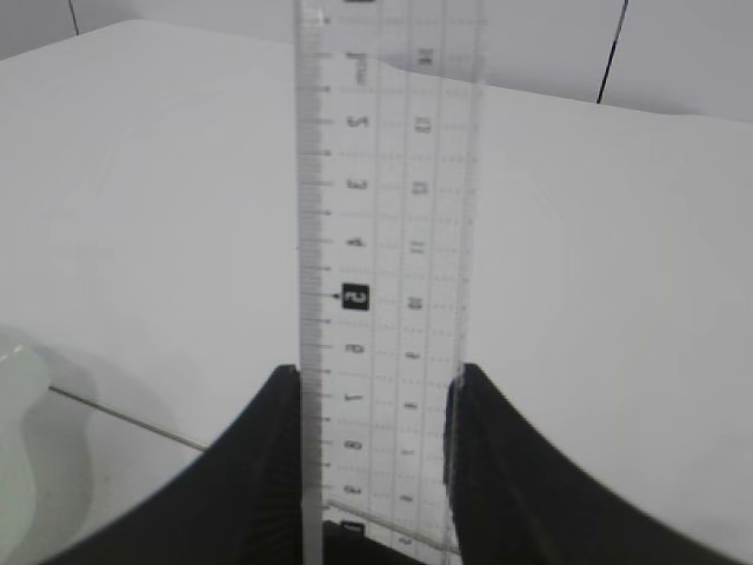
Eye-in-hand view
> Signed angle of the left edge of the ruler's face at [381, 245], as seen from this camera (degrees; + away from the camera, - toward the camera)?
4
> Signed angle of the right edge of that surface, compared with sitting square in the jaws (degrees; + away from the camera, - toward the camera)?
-6
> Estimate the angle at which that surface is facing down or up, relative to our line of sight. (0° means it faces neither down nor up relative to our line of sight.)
13° down.
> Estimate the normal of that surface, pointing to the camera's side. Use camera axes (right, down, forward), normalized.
(-0.07, 0.29, -0.95)
